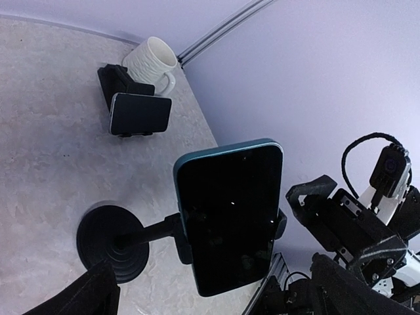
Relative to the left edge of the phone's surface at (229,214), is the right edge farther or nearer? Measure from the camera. Farther.
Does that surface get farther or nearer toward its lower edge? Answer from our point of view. Farther.
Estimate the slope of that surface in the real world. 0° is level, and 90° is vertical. 62°.
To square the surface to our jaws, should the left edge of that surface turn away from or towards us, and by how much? Turn it away from us by 16°.
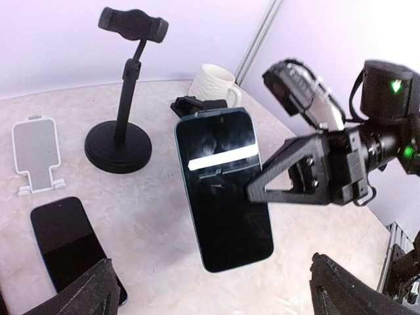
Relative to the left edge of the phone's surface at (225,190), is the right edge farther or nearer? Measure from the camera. Farther.
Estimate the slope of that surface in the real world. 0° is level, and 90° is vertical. 49°.
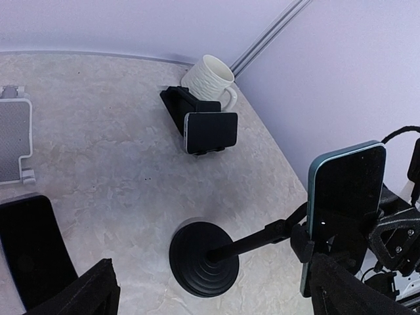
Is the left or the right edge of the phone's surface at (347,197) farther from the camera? The right edge.
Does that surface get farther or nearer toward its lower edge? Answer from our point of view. Farther.
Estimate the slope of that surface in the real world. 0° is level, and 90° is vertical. 63°.
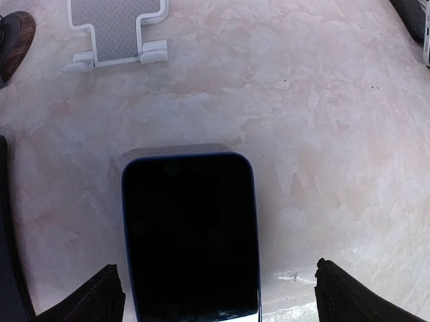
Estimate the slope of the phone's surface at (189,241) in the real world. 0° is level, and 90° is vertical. 2°.
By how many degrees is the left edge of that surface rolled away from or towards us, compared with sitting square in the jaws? Towards us by 6°.
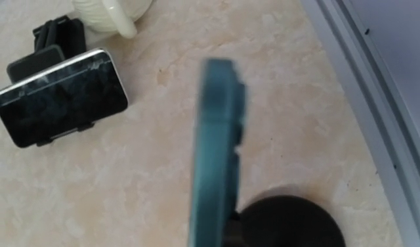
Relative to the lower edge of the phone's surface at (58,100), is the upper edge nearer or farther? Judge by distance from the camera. Nearer.
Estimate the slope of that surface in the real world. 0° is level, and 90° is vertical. 41°.
